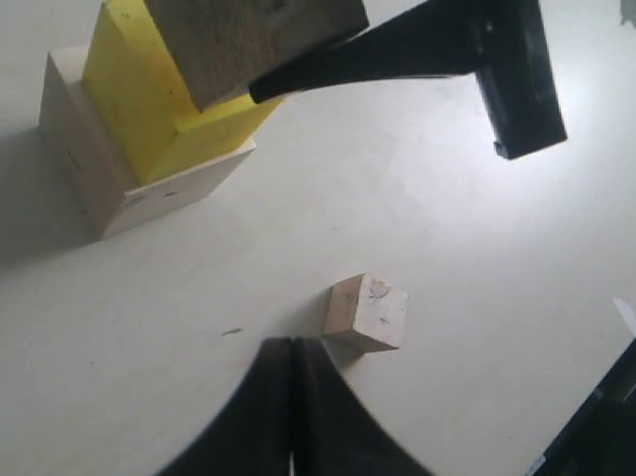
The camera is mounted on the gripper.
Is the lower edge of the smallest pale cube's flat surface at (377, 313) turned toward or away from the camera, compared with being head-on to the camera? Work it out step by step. Normal (right, down, forward): x=0.51, y=-0.25, z=-0.83
Result: Toward
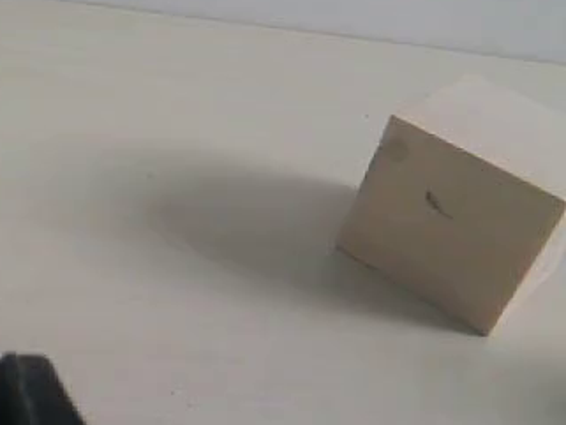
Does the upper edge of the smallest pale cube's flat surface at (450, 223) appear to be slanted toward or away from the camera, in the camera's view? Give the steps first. Normal (right, down, forward): x=-0.51, y=0.36, z=-0.78
Result: Toward
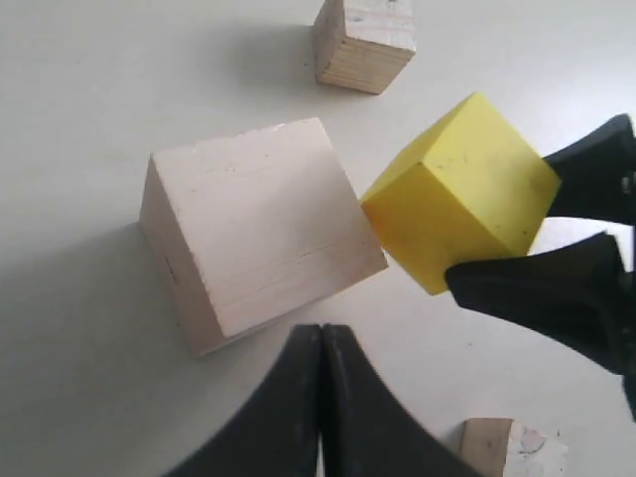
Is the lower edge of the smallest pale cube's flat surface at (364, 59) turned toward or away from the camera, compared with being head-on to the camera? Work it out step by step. Normal (right, down, forward): x=0.06, y=0.95, z=-0.31
Result: Away
